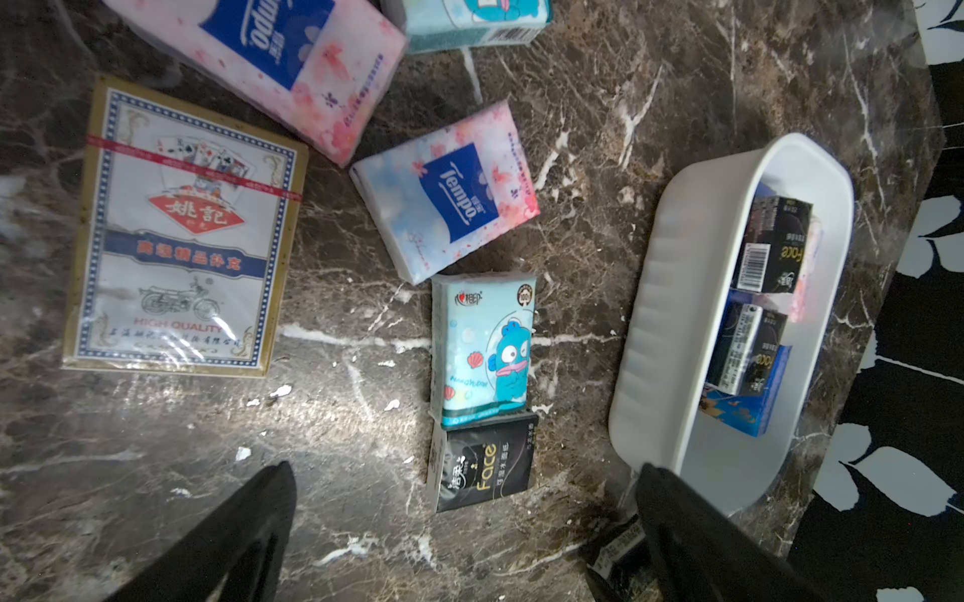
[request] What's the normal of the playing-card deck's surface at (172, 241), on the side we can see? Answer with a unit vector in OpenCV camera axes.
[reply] [0.47, 0.22, -0.85]
